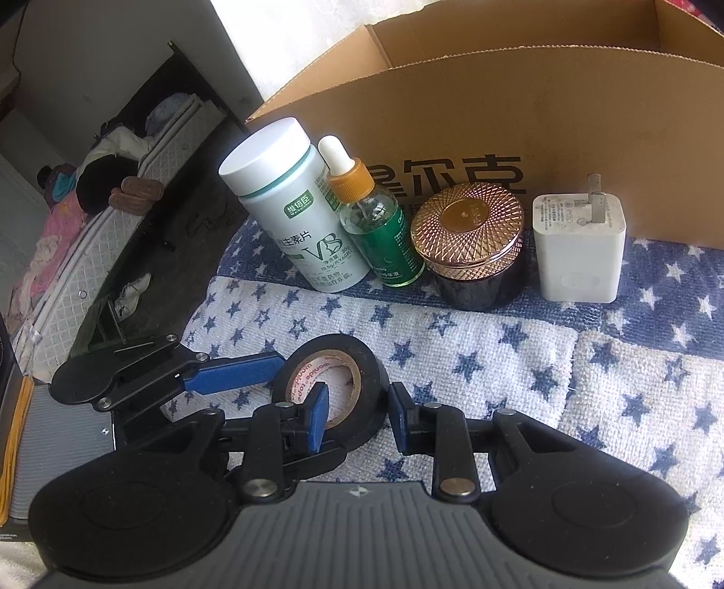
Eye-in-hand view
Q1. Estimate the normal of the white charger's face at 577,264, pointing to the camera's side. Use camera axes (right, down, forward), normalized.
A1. x=-0.34, y=0.79, z=-0.50

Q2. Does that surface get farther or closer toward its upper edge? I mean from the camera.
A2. Closer

